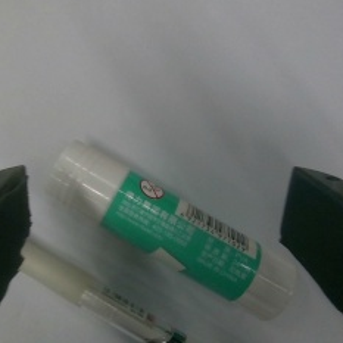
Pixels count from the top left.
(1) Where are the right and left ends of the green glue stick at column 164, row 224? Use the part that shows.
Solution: column 290, row 297 and column 56, row 161
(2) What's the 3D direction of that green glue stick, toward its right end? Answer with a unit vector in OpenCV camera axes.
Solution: x=0.87, y=0.49, z=0.04
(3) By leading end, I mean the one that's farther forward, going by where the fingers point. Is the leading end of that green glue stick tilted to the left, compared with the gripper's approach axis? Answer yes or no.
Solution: yes
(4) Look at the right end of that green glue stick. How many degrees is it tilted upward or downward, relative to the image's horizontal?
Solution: downward by 30°
